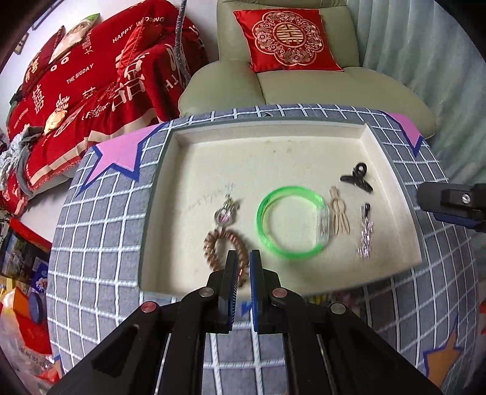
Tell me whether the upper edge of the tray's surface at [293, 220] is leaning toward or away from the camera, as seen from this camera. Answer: Away.
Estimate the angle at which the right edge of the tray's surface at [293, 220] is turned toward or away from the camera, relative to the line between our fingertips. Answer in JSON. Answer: {"direction": "toward", "degrees": 5}
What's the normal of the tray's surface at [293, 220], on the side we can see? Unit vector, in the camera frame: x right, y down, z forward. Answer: [-0.08, -0.51, -0.86]
